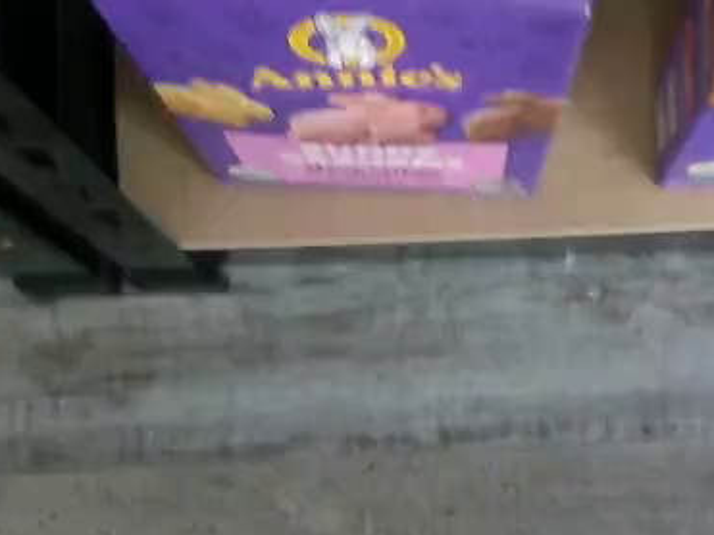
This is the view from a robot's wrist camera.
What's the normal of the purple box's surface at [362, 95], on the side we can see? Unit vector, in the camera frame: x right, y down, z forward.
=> (-0.03, 0.98, -0.20)
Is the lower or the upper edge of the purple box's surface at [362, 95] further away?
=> the lower edge
